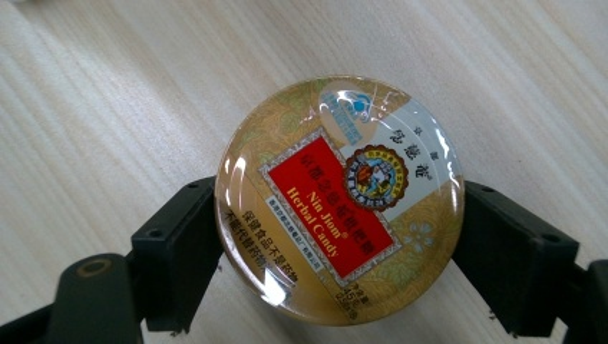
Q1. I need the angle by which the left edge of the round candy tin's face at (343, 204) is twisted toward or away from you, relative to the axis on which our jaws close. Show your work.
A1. Normal (right, down, forward): [0.03, 0.02, -1.00]
Line between the fingertips: [1.00, 0.01, 0.01]
Result: 1 degree toward.

